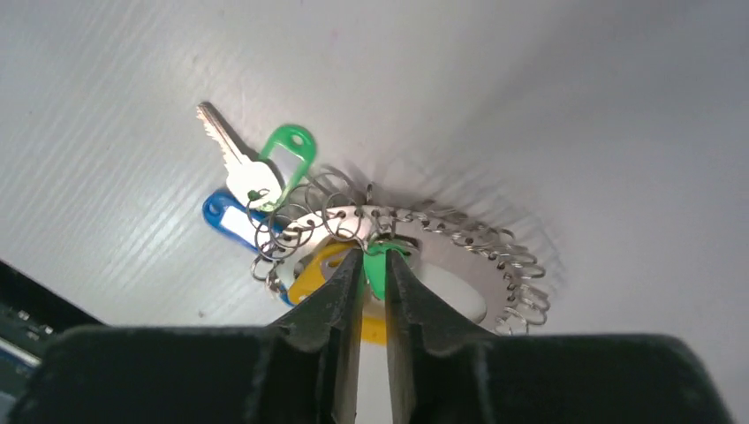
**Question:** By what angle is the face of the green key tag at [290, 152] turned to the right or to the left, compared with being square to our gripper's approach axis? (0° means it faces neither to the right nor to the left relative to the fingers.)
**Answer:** to the left by 7°

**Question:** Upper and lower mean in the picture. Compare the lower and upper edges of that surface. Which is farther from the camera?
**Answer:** the lower edge

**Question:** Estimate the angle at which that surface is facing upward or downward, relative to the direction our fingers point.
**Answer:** upward by 19°

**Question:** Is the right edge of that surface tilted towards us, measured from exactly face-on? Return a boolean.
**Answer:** true

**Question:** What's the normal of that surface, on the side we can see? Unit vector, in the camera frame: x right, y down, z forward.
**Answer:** [-0.11, 0.53, -0.84]

